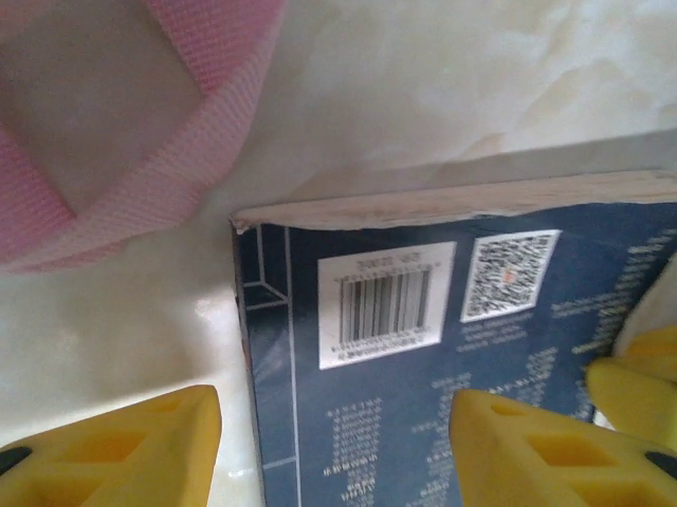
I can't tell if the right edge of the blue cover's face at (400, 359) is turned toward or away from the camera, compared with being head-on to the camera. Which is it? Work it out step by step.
Normal (right, down, forward): x=0.32, y=0.37, z=-0.88
Result: away
